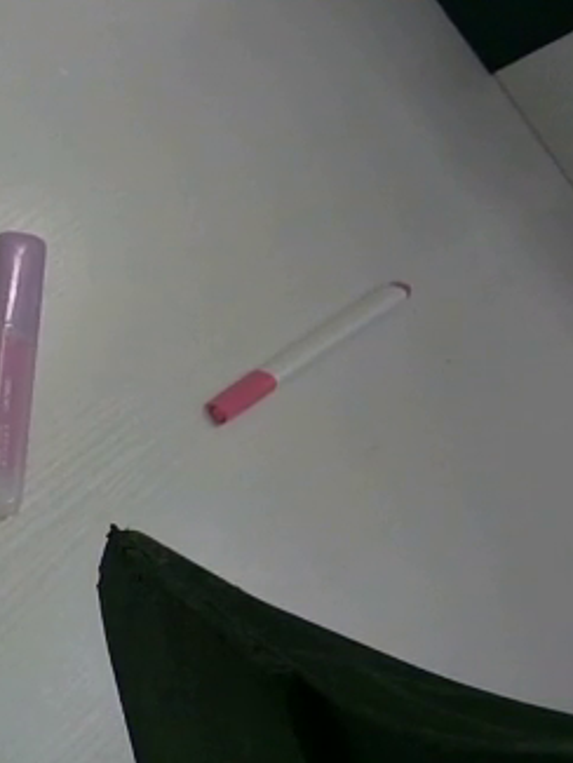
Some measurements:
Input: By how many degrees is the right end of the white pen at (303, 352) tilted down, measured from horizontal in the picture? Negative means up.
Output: -35
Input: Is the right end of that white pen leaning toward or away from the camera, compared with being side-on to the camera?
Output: away
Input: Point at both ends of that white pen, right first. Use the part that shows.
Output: (406, 281) and (208, 417)
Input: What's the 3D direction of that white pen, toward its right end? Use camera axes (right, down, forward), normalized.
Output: x=0.64, y=-0.48, z=0.61
